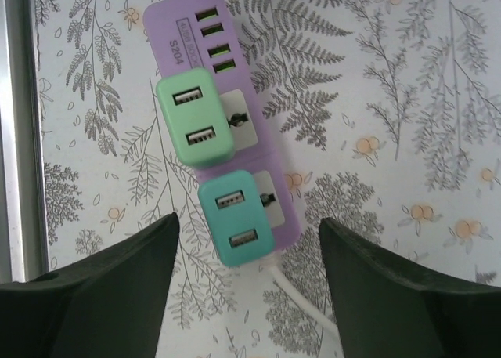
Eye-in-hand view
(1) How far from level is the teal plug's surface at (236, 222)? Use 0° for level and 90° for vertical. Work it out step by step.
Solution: Normal (right, down, forward): x=0.08, y=0.11, z=-0.99
Up: x=0.05, y=0.01, z=-1.00
Result: 6°
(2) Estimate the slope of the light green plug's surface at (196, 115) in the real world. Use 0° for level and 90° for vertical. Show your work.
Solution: Normal (right, down, forward): x=0.05, y=-0.01, z=-1.00
Up: x=0.05, y=0.01, z=-1.00
Result: 1°
